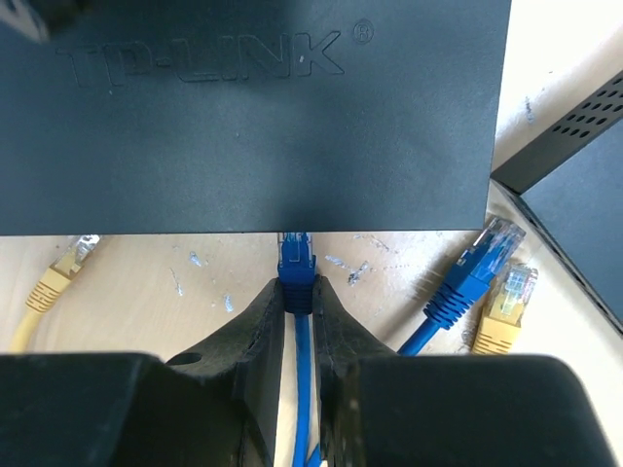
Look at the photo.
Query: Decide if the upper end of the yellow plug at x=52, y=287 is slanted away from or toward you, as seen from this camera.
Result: Toward
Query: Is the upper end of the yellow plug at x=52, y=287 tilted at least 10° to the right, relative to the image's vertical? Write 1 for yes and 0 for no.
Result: 1
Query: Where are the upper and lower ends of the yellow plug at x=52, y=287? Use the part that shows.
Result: x=91, y=230 and x=8, y=350
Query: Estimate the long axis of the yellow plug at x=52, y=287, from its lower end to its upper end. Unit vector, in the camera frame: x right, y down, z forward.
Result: x=0.66, y=-0.69, z=-0.31
